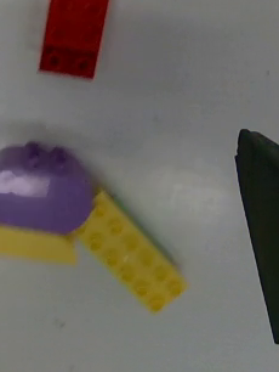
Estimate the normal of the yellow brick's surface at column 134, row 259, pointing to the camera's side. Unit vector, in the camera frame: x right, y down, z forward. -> (0.25, 0.39, -0.89)
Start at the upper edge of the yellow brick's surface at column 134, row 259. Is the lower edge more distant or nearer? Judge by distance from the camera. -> More distant.
